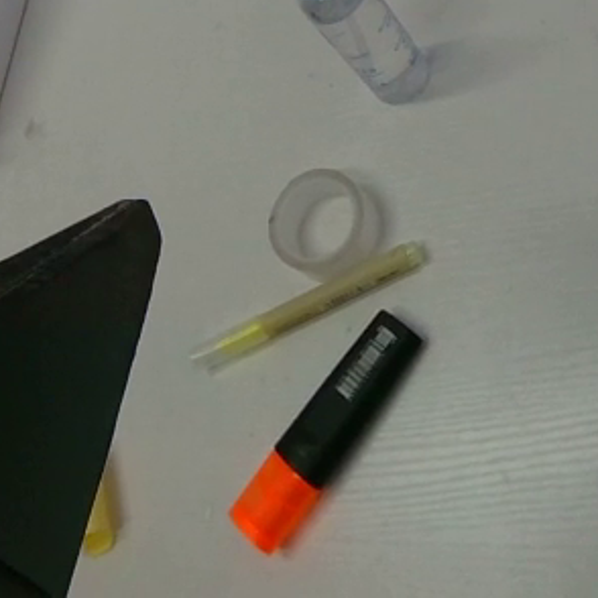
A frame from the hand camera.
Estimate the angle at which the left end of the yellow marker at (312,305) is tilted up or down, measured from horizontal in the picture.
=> Down by 26°.
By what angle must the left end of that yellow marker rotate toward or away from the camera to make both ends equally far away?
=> Turn it toward the camera by 22°.
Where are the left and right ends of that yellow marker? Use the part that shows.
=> (194,363) and (424,249)
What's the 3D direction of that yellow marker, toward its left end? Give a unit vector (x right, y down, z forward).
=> x=-0.84, y=0.40, z=0.37
